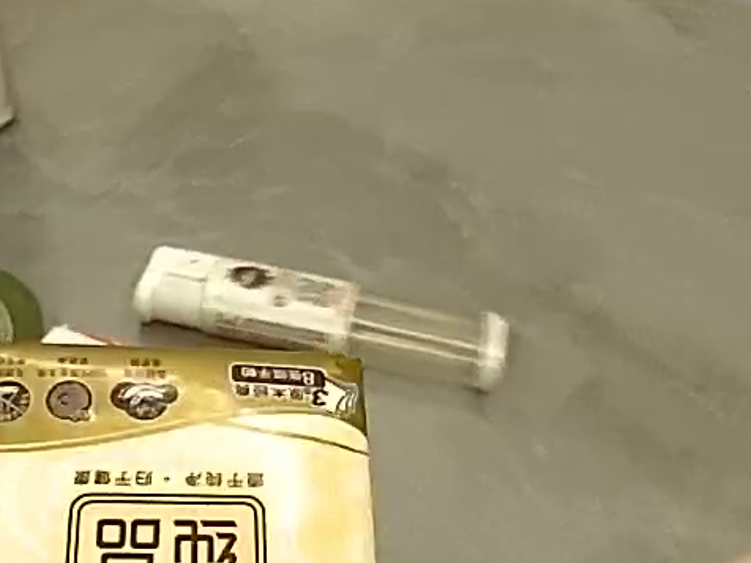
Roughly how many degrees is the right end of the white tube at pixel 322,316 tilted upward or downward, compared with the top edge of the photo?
13° down
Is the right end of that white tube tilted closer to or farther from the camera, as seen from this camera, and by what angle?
0°
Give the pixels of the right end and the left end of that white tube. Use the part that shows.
507,359 and 135,276
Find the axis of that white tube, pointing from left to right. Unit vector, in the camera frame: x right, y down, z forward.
(0.98, 0.21, 0.05)
